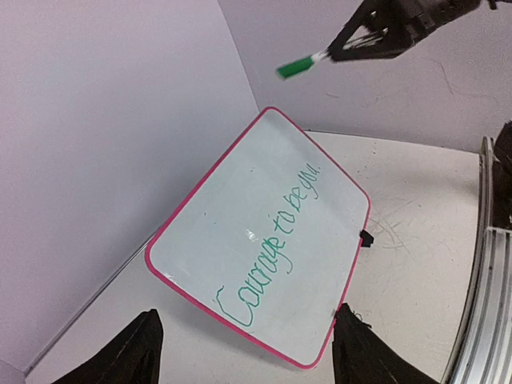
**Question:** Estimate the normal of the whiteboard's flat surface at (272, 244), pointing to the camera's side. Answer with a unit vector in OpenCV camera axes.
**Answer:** (0.48, -0.37, -0.80)

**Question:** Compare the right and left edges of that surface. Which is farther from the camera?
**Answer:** The right edge.

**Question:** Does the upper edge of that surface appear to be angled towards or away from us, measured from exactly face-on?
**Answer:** Away from us.

